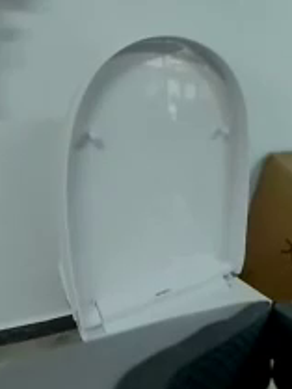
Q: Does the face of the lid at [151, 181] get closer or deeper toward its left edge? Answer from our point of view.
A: closer
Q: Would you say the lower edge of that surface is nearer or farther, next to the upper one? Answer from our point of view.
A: farther
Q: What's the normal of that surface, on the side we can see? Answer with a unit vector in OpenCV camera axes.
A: [0.38, 0.38, -0.84]
